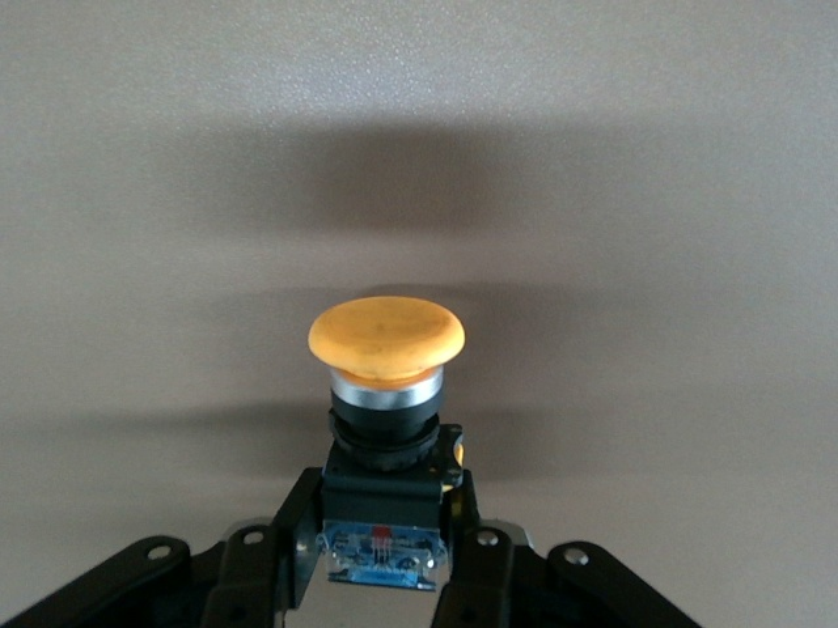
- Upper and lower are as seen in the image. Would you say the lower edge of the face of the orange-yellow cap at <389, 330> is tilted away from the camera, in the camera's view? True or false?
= False.
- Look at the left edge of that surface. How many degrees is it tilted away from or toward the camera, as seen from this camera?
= 2 deg away from the camera.
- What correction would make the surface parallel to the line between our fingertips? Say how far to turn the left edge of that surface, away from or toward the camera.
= Turn it 1 deg away from the camera.
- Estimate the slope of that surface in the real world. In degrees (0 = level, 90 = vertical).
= 81 deg.
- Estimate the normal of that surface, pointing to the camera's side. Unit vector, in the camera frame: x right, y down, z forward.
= (0.01, -0.88, -0.47)
